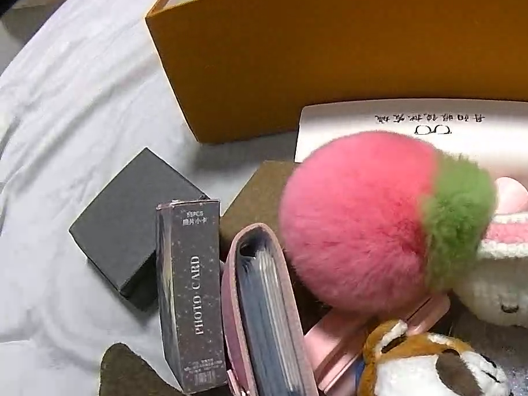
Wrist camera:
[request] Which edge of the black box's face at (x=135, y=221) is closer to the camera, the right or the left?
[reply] the right edge
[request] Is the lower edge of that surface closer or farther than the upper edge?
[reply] closer
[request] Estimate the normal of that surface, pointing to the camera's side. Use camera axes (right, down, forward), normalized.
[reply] (-0.17, -0.58, -0.80)
